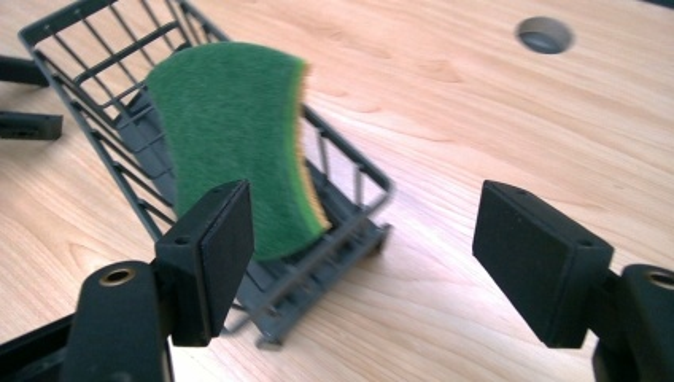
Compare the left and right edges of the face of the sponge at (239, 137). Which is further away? Left
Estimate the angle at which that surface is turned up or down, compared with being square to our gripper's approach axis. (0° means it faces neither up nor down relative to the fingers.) Up by 8 degrees
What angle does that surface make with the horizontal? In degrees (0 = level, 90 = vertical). 37 degrees
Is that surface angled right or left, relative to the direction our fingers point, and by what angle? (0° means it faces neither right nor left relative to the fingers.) Left by 16 degrees
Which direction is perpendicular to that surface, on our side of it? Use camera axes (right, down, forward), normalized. [-0.26, 0.16, -0.95]
